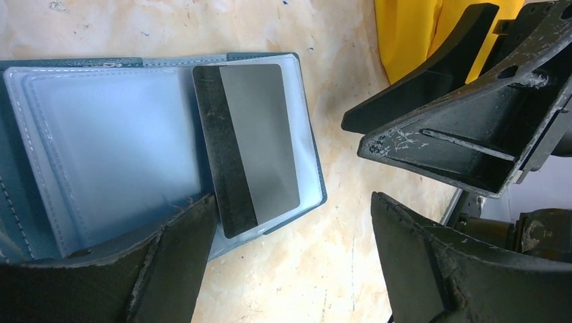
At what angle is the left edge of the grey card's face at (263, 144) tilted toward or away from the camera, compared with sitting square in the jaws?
45° toward.
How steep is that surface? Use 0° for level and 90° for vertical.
2°.
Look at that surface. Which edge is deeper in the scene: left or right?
Right.
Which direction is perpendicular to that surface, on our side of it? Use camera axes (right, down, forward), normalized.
[0.70, 0.05, -0.72]
